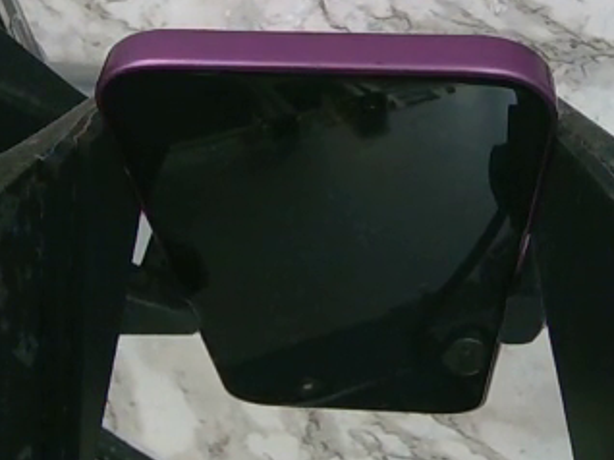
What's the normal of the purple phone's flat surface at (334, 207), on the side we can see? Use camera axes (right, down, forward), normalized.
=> [-0.11, 0.81, -0.57]
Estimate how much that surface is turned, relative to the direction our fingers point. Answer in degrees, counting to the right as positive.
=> -4
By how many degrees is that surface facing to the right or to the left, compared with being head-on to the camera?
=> 8 degrees to the left
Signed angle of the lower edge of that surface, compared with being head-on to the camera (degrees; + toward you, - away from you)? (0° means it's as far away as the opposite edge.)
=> -53
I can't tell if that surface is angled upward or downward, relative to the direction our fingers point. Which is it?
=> Upward
